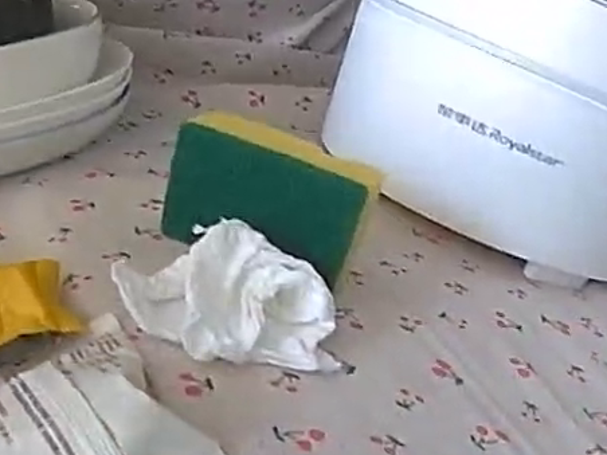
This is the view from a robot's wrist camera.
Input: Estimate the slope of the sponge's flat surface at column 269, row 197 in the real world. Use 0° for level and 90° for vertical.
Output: 86°.
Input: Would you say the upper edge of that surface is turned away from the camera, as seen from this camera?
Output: No.
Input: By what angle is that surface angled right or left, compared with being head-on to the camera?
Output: 27° left.
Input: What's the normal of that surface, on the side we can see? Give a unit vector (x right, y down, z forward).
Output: x=-0.41, y=0.25, z=-0.88
